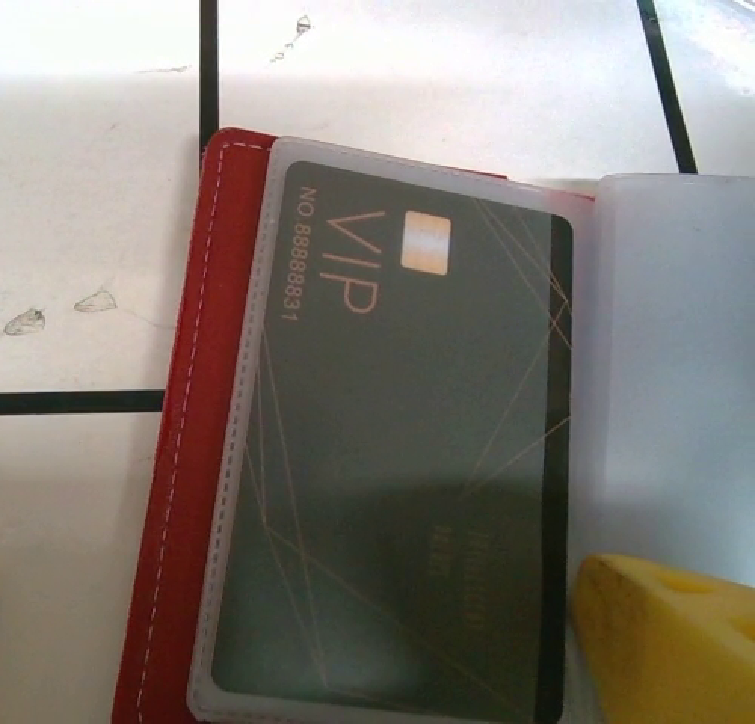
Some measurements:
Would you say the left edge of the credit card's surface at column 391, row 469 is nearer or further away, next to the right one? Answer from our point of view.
nearer
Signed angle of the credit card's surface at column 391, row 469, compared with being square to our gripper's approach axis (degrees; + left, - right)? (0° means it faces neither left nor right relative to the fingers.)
-7
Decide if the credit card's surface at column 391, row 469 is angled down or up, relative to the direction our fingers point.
up
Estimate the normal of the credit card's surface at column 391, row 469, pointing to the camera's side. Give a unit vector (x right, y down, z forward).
(0.25, -0.26, -0.93)
